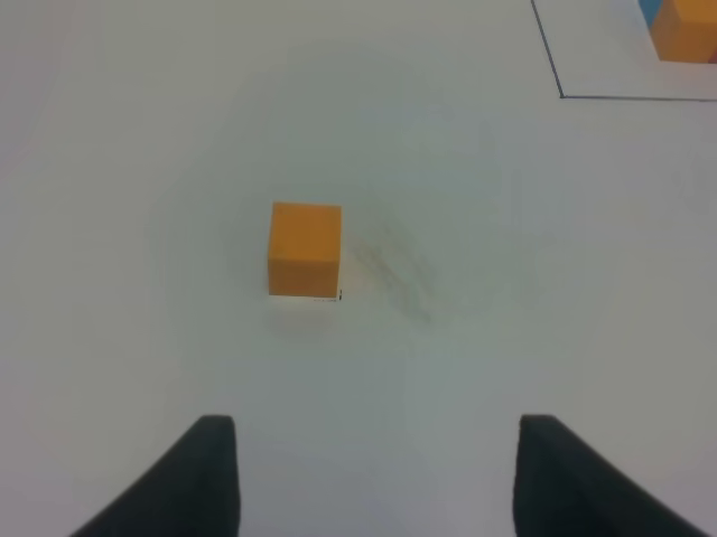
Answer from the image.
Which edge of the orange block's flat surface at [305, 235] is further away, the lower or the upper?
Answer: the upper edge
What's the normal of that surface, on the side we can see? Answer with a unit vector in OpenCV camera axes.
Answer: (0.06, -0.51, -0.86)
